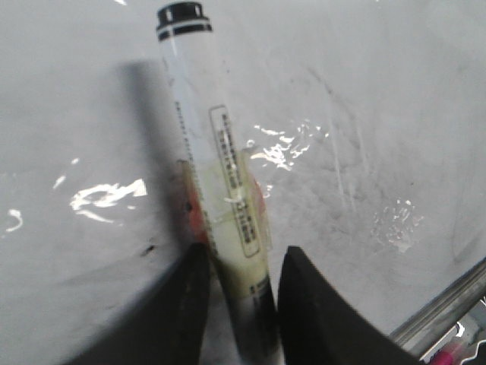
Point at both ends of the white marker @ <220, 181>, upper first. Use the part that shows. <172, 4> and <269, 364>
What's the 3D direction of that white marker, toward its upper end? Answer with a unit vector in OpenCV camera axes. x=-0.24, y=-0.94, z=-0.25
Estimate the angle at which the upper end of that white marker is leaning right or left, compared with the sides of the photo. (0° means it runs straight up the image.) Left by 15 deg
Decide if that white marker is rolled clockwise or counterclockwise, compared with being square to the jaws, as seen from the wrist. Counterclockwise
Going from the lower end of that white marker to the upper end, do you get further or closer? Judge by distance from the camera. Closer
